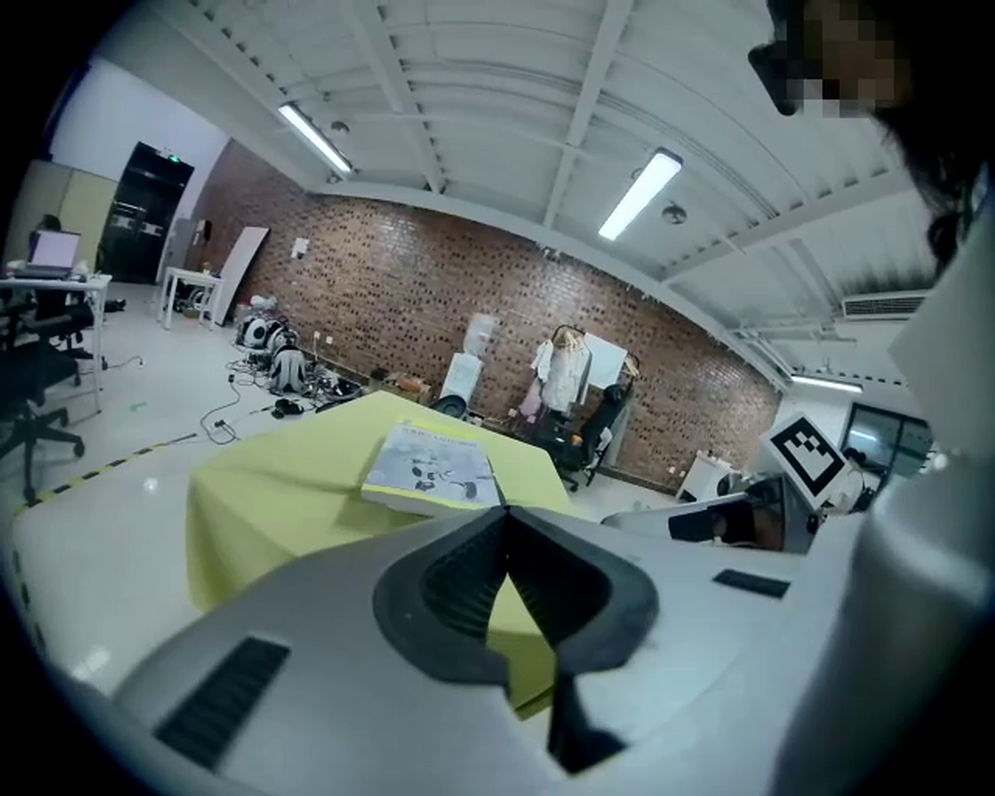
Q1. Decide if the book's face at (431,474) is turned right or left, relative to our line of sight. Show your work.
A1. Normal (right, down, forward): (0.34, -0.92, -0.22)
Result: right

